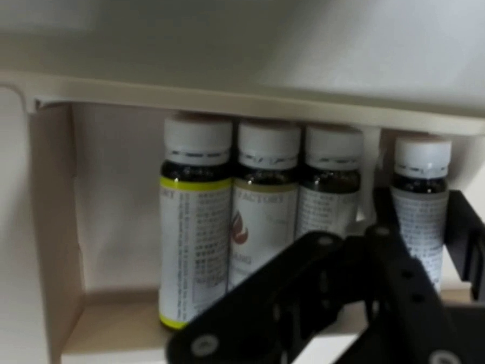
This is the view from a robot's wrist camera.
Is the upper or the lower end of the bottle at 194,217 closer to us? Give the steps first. Ends: upper 196,114; lower 192,327
Axis, lower to upper (right, down, forward): x=0.04, y=-0.96, z=-0.26
Result: the upper end
